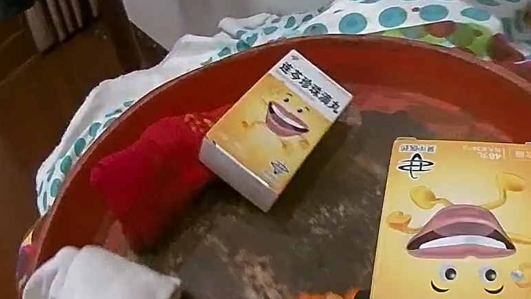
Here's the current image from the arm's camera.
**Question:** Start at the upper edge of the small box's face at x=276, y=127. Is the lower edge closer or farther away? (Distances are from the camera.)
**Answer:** closer

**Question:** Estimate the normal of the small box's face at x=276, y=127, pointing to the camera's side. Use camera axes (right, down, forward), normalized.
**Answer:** (0.21, -0.47, -0.86)

